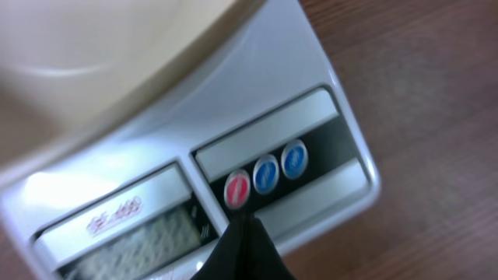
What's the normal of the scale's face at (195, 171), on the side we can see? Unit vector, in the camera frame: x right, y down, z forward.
x=0.12, y=0.06, z=-0.99

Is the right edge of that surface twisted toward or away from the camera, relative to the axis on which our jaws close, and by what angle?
away from the camera by 7°

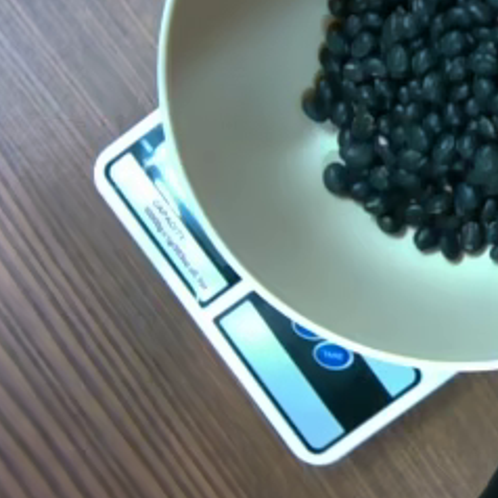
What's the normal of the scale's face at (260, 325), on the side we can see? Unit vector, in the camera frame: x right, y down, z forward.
x=-0.49, y=0.15, z=-0.86

